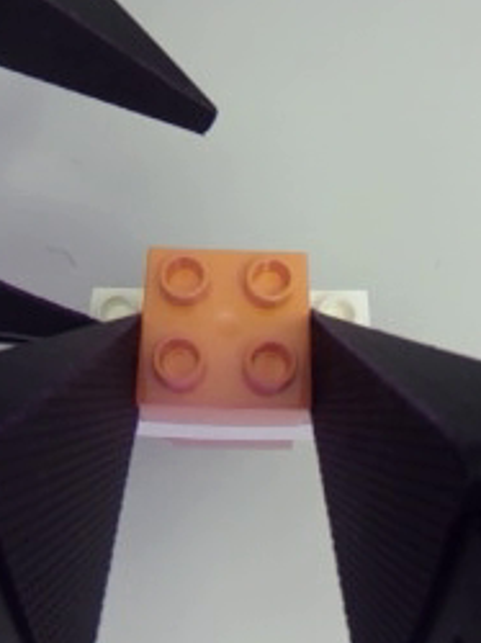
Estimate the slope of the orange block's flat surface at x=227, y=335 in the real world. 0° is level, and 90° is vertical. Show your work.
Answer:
Normal (right, down, forward): [0.01, -0.23, -0.97]
Up: [-0.17, -0.43, -0.89]
Result: 16 degrees
